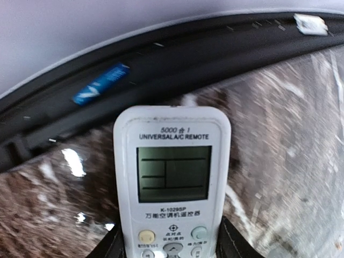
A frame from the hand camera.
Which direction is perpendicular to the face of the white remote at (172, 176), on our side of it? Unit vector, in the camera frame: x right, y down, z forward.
x=0.17, y=0.09, z=-0.98
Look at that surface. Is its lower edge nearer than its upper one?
Nope.
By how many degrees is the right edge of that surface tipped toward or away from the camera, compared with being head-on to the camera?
Away by 10 degrees.
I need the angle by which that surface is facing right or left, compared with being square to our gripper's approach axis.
Right by 9 degrees.
